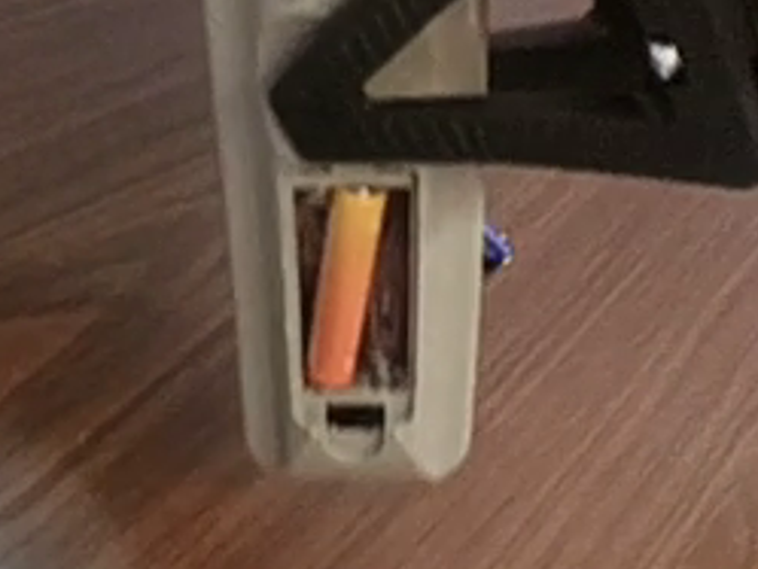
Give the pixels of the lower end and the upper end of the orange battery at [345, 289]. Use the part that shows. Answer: [328, 390] and [361, 187]
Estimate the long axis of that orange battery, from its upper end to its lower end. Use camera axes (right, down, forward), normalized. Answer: (-0.16, 0.90, 0.41)
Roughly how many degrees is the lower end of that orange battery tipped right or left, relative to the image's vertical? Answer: Left by 9°
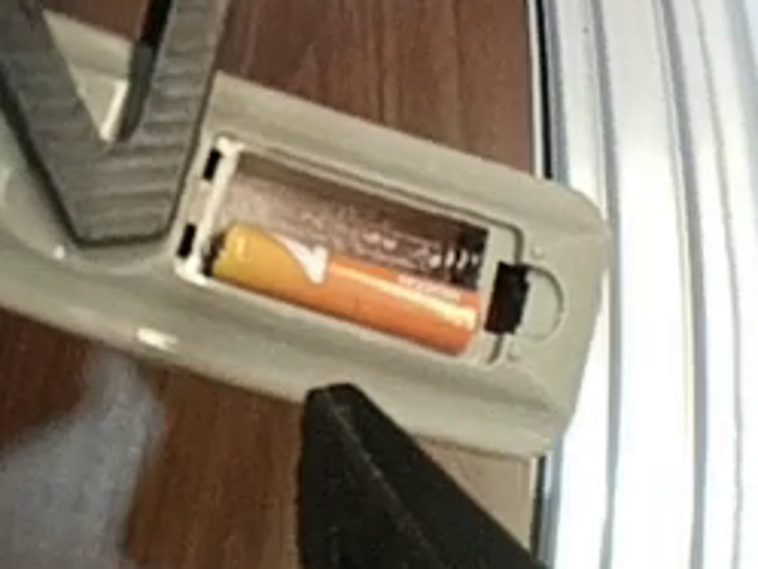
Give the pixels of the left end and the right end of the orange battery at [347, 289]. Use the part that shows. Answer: [217, 247] and [479, 328]
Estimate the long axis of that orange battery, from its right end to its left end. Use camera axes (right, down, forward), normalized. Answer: (-0.93, -0.30, -0.22)
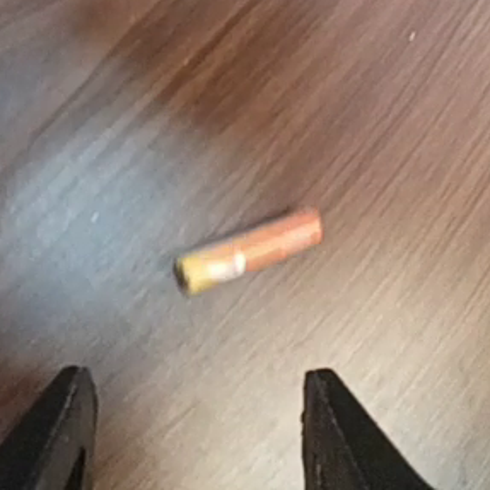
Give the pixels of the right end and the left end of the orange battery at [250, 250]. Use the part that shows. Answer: [321, 220] and [178, 278]
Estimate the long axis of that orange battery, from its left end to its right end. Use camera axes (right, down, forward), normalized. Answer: (0.86, -0.34, 0.39)
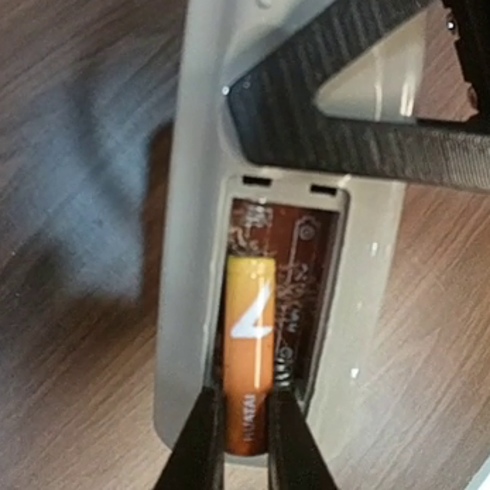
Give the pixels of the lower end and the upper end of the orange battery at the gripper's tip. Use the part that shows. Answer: [245, 455] and [251, 257]
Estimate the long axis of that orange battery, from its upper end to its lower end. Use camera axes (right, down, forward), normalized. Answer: (-0.02, 1.00, 0.05)
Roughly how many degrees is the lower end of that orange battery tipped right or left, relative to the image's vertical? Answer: Left by 2°
